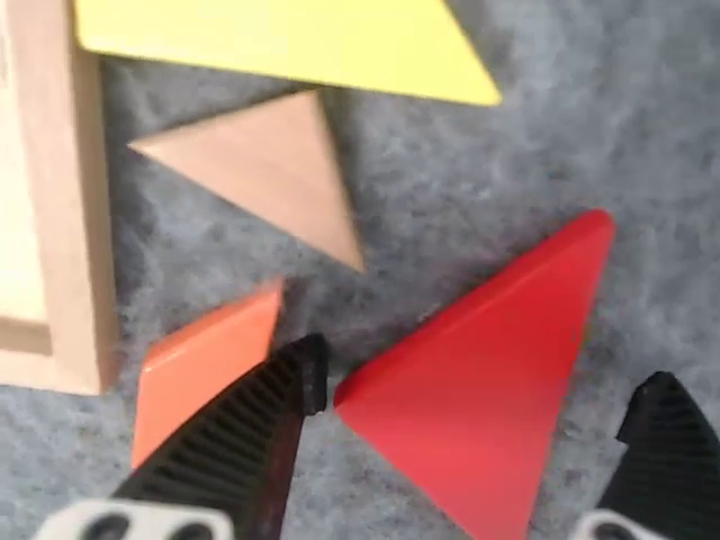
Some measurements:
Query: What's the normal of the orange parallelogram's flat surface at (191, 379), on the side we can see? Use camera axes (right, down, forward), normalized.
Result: [-0.03, 0.43, -0.90]
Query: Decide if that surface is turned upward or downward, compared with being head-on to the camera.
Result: down
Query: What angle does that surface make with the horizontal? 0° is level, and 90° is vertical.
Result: 1°
